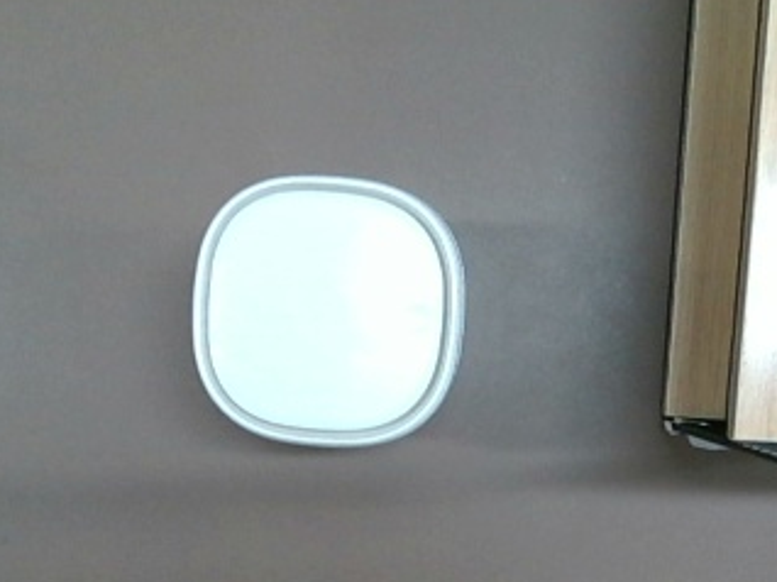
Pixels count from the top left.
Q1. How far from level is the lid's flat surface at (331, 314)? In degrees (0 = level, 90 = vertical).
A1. 1°

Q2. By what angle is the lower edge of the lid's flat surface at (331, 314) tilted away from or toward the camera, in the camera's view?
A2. 3° toward the camera

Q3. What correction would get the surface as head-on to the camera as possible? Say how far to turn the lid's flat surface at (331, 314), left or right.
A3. turn it 6° right

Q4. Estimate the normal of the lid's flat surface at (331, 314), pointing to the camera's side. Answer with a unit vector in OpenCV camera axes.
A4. (-0.05, -0.08, -1.00)

